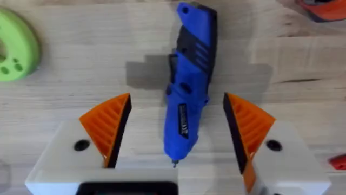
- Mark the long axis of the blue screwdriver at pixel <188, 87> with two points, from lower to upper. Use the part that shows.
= <174, 167> and <202, 4>
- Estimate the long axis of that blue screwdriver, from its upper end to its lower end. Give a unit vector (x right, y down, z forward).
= x=-0.14, y=0.92, z=0.37
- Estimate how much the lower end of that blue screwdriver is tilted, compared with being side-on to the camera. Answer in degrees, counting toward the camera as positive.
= -22
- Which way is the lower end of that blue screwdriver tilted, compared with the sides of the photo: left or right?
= left
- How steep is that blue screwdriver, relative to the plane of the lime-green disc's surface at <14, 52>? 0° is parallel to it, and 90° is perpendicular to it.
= 3 degrees
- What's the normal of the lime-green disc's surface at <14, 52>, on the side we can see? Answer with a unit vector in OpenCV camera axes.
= x=-0.04, y=0.43, z=-0.90
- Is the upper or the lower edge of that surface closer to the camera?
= upper
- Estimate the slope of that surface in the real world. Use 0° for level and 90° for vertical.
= 2 degrees
